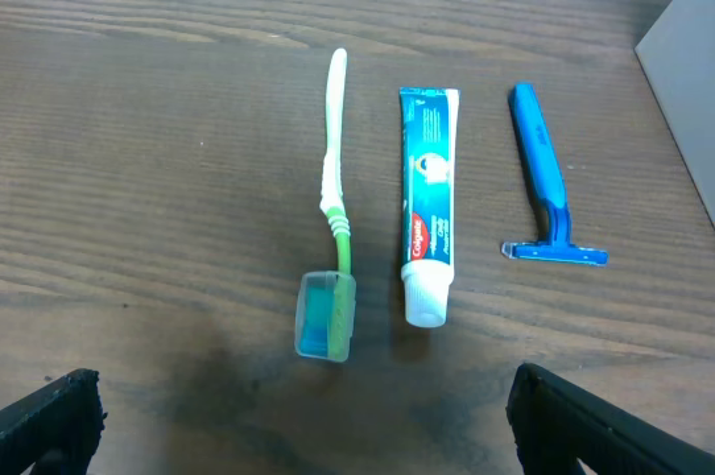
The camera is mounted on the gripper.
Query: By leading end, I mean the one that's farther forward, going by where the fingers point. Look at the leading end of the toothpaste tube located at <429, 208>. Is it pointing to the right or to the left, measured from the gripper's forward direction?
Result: Right.
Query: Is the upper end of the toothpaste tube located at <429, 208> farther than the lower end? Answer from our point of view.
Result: Yes.
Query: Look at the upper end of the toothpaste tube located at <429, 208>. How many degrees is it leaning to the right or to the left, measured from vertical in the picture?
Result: Right by 2°.
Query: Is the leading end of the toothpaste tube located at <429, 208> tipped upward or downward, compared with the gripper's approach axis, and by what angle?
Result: Up by 33°.
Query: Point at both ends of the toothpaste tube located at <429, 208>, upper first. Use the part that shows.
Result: <432, 85> and <424, 327>
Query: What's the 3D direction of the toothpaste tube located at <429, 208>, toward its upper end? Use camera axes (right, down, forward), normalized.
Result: (0.11, -0.84, 0.53)
